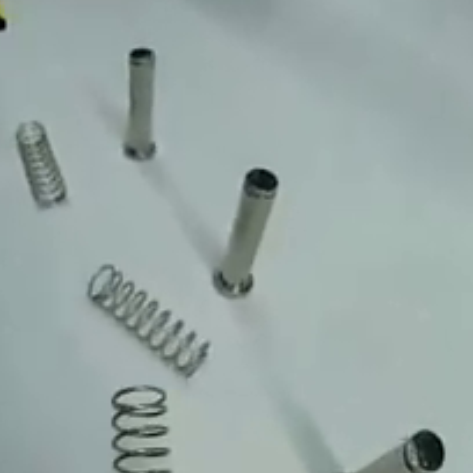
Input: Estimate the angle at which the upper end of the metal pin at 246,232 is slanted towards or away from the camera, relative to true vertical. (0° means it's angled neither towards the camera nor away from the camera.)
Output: 1 degree towards the camera
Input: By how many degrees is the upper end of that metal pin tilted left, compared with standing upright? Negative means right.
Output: 0
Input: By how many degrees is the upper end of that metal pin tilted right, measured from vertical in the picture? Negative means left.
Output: 16
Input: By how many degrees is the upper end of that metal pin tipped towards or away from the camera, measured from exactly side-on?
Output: 48 degrees towards the camera
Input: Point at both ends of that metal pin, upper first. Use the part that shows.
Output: 264,169 and 227,296
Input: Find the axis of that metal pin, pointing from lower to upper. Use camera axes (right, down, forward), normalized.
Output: [0.18, -0.65, -0.74]
